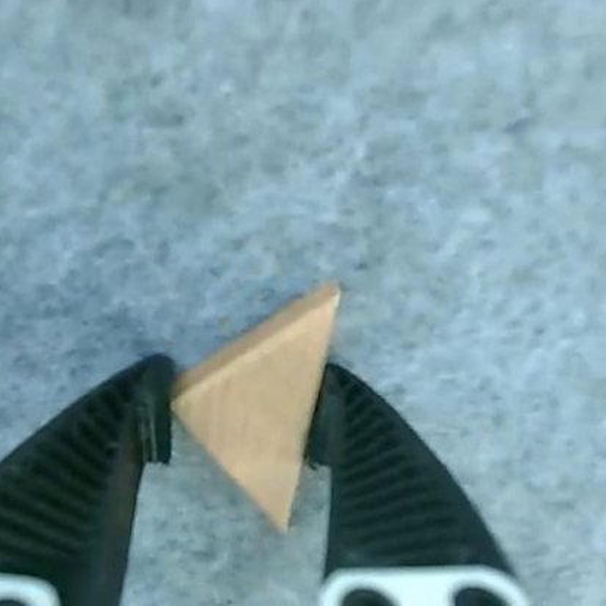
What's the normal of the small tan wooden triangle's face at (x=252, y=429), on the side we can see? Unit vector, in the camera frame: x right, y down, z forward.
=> (0.06, 0.46, -0.88)
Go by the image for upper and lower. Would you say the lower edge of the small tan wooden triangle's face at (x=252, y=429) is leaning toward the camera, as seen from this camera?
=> Nope
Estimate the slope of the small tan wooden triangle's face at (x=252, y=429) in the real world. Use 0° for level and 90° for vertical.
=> 4°
